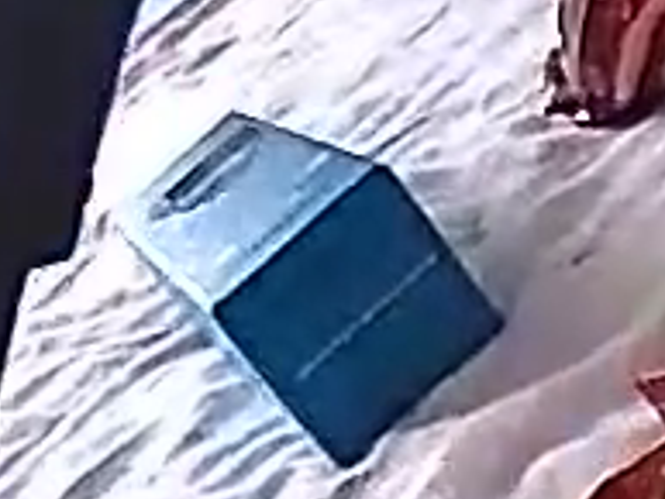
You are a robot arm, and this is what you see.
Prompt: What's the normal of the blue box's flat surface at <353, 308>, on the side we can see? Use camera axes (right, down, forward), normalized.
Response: x=0.16, y=0.04, z=-0.99

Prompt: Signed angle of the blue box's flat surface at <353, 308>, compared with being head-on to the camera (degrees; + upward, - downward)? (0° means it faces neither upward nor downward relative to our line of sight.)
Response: -4

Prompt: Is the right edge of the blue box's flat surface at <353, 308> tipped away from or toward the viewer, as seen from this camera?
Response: Away

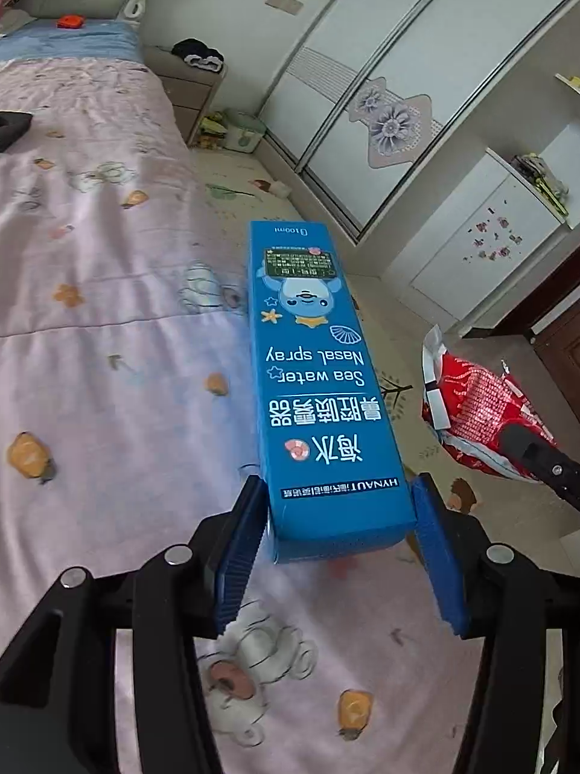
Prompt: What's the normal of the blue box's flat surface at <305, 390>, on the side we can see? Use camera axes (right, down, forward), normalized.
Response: x=0.06, y=-0.58, z=-0.81

